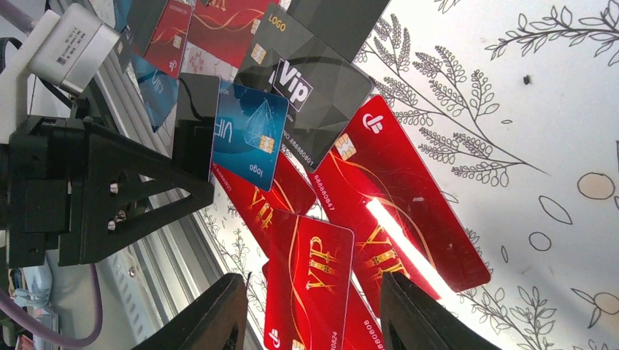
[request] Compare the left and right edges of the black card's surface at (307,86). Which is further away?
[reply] The left edge
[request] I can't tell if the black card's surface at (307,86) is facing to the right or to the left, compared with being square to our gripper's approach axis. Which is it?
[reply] To the left
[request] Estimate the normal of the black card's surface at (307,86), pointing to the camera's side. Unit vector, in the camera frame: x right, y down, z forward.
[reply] (-0.63, 0.03, -0.78)
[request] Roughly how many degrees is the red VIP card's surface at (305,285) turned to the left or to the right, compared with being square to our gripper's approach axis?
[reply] 39 degrees to the left
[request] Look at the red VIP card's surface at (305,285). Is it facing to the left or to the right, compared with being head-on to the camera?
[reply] To the left
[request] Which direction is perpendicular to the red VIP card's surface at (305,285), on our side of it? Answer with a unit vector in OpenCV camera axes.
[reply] (-0.63, 0.03, -0.78)
